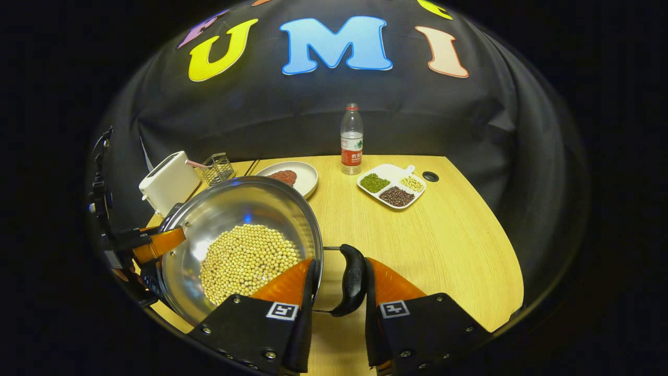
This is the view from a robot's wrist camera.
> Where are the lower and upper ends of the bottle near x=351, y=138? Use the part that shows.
x=351, y=174 and x=351, y=103
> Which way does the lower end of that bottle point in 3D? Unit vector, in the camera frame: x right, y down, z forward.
x=0.03, y=0.87, z=0.50
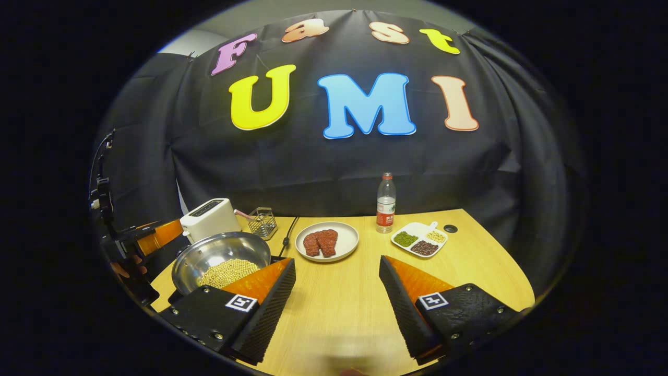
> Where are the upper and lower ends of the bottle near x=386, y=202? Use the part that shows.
x=386, y=172 and x=384, y=233
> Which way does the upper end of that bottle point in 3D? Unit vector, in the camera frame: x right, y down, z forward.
x=-0.04, y=-0.99, z=-0.16
